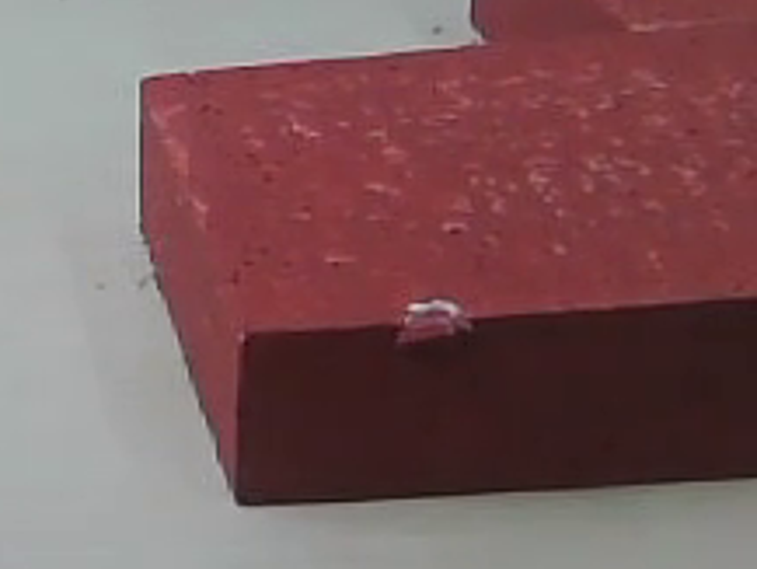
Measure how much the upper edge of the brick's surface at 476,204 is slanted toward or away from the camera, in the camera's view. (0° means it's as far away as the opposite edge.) 59 degrees away from the camera
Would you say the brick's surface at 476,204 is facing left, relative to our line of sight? No
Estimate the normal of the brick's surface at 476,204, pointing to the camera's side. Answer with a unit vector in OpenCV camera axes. [0.09, -0.83, -0.56]
